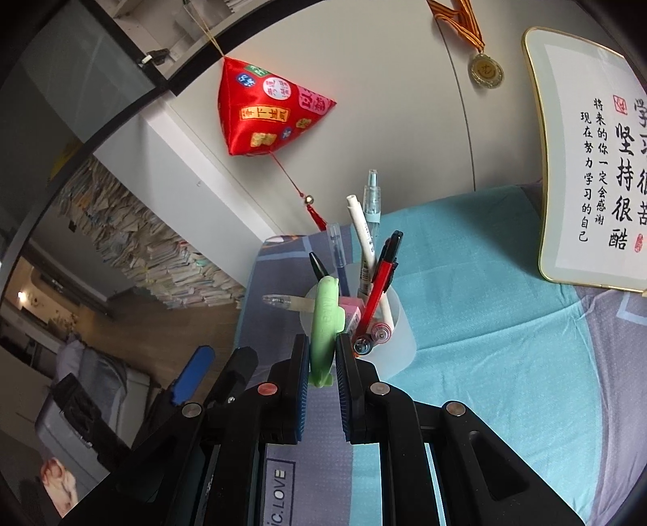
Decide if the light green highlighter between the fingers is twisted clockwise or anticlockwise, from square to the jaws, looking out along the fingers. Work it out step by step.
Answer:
Ends: upper (330, 276); lower (317, 387)
Axis, lower to upper (right, down, forward): x=0.11, y=-0.87, z=0.48
Fingers: x=-0.01, y=-0.20, z=0.98
Result: Clockwise.
